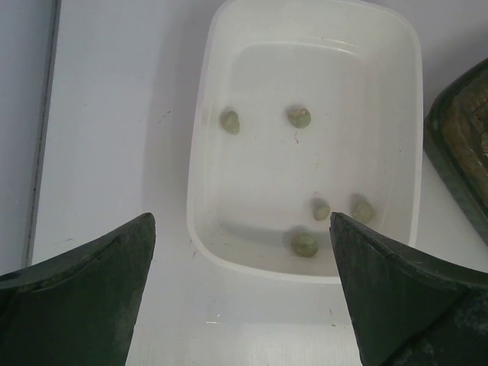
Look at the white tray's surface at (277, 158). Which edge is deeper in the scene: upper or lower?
Upper.
